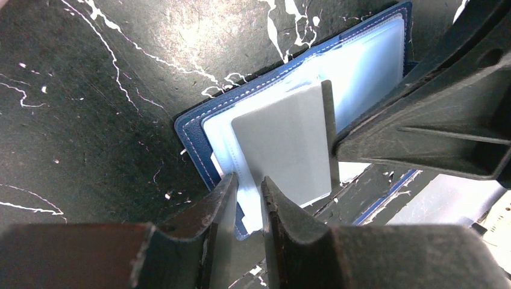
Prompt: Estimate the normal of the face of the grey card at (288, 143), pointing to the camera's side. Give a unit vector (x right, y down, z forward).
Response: x=0.41, y=0.43, z=-0.80

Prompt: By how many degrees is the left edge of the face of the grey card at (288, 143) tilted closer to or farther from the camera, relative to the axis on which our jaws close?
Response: Closer by 24 deg

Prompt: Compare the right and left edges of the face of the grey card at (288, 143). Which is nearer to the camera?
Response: Left

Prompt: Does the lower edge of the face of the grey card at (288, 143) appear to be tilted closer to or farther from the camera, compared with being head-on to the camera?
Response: Farther

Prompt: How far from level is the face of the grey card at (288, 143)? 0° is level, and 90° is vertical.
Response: 6 deg

